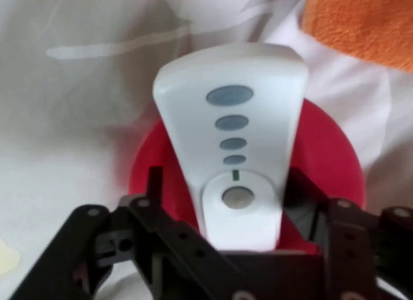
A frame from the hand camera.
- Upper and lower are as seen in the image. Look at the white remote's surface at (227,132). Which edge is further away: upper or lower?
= The lower edge.
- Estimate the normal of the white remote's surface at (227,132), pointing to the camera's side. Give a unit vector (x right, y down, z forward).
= x=0.02, y=0.64, z=-0.77
